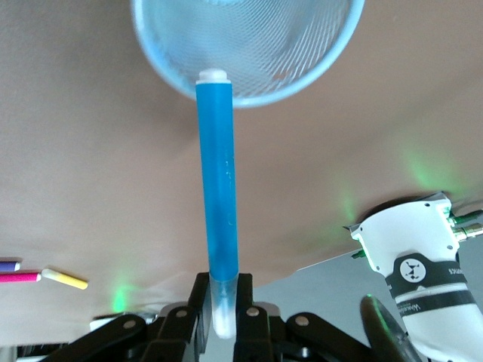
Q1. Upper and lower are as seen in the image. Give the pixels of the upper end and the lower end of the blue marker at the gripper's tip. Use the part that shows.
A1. x=214, y=69 and x=226, y=339

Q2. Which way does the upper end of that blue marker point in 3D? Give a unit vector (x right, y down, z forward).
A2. (-0.02, -0.95, -0.30)

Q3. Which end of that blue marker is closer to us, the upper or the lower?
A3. upper

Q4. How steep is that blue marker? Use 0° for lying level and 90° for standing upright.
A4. 40°

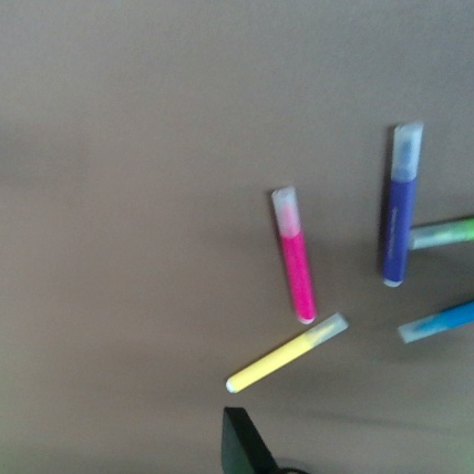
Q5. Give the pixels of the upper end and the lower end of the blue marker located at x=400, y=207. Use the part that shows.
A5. x=409, y=122 and x=392, y=286

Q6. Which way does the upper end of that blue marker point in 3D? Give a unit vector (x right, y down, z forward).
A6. (-0.13, -0.82, -0.55)

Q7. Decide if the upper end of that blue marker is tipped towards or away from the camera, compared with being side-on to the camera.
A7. towards

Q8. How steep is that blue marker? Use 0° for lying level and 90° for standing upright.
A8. 1°

